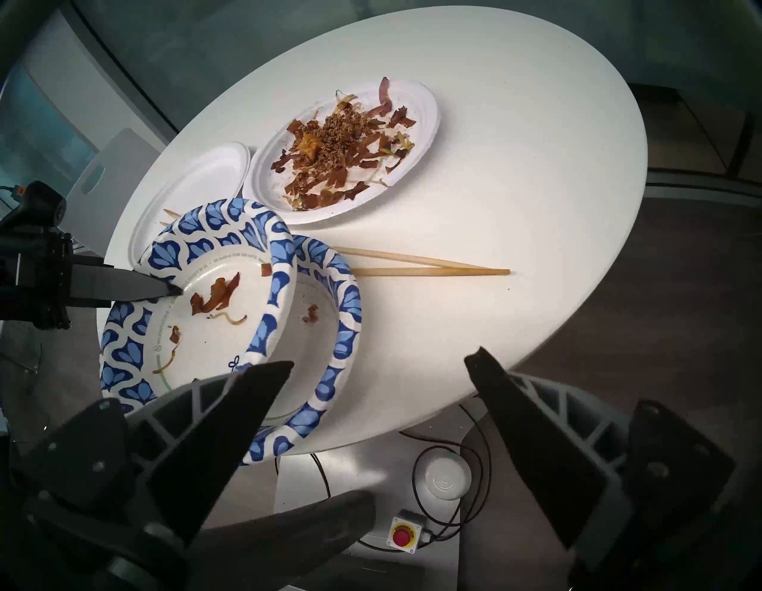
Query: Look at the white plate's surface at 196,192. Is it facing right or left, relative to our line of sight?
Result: left
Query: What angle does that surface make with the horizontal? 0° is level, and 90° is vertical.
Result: 1 degree
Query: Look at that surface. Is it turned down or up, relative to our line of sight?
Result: up
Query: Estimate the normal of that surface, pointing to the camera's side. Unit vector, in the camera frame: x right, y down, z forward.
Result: (-0.30, -0.42, -0.86)
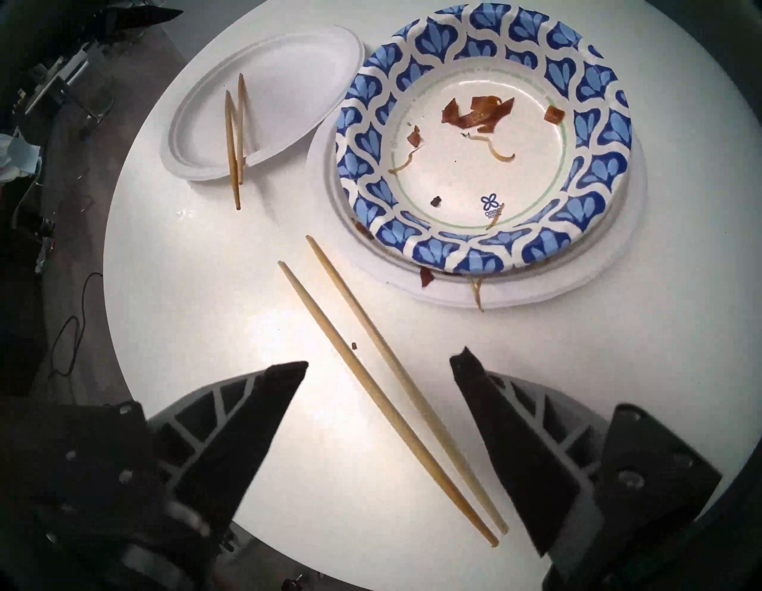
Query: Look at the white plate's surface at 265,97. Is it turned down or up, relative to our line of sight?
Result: up
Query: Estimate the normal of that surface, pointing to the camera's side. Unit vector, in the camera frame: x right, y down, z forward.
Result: (-0.21, -0.28, -0.94)
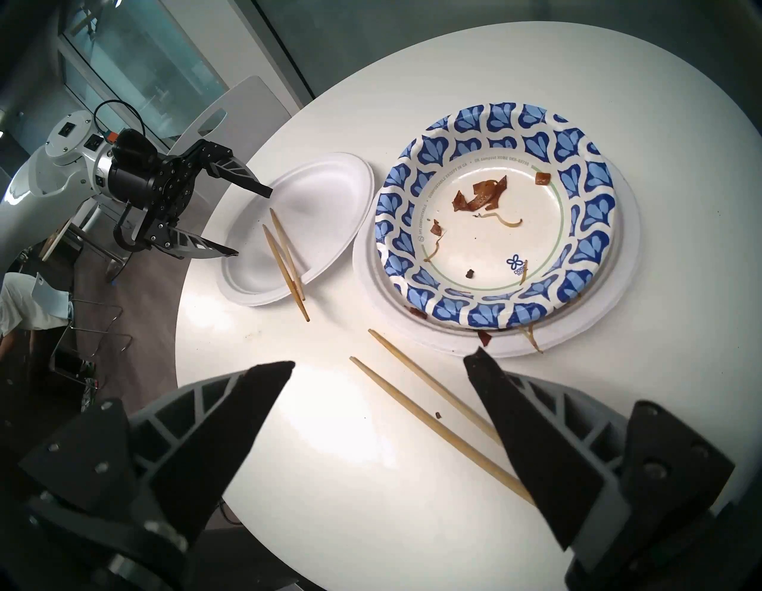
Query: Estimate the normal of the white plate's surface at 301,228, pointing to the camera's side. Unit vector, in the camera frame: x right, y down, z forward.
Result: (-0.39, -0.45, -0.80)
